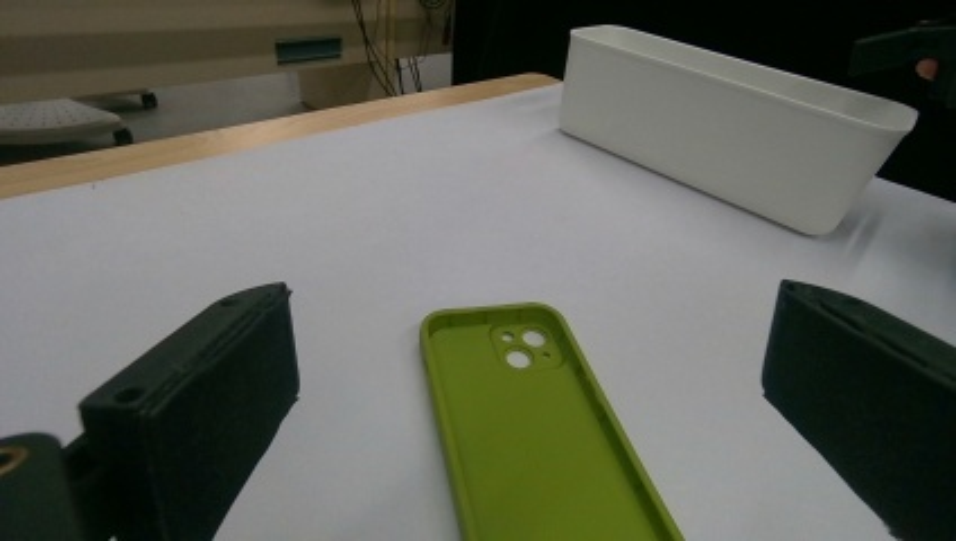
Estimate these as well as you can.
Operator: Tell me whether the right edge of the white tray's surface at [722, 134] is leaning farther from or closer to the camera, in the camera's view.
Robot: Closer to the camera
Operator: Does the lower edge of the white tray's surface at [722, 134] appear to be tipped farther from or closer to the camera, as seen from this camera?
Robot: Farther from the camera
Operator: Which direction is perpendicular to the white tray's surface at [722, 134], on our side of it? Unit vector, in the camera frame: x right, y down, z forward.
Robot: [-0.67, 0.43, -0.60]
